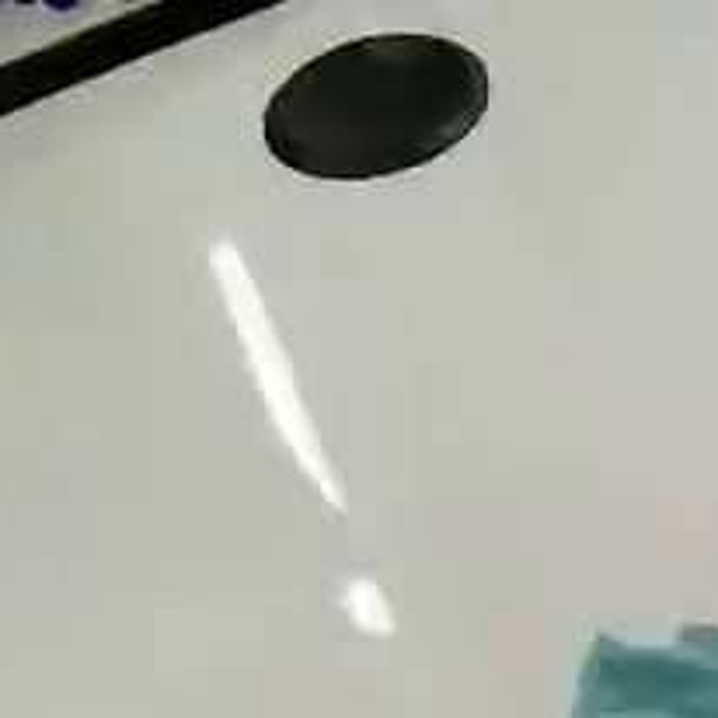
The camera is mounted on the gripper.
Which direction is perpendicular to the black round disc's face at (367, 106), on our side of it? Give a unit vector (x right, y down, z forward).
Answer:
[-0.37, -0.72, -0.59]
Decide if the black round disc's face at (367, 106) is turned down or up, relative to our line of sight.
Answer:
Up.
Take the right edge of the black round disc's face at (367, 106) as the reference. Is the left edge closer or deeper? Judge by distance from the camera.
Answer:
Deeper.
